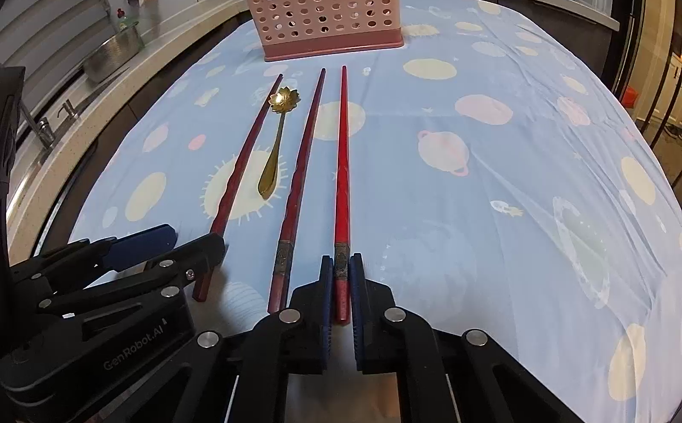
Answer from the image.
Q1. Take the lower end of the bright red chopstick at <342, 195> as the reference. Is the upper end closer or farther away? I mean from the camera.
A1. Farther away

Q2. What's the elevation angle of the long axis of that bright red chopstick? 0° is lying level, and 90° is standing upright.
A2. 1°

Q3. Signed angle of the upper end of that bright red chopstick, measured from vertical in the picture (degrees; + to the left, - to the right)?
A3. -1

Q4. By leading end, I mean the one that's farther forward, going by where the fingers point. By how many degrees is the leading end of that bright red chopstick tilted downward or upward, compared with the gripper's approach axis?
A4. Up by 38°

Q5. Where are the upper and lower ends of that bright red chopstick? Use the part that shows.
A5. <344, 65> and <341, 325>

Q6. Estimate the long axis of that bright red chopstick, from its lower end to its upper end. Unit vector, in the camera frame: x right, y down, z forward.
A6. x=0.01, y=-0.82, z=0.57

